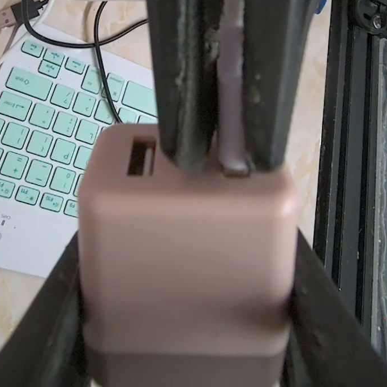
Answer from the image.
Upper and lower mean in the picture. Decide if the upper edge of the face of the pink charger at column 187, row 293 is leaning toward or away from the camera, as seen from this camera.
Toward.

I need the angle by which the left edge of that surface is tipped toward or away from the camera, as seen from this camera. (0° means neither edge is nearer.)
1 degree toward.

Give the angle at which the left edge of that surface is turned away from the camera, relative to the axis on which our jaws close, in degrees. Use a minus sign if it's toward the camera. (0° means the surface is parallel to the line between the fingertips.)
0

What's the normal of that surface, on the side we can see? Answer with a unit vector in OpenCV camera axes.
x=0.02, y=0.60, z=-0.80

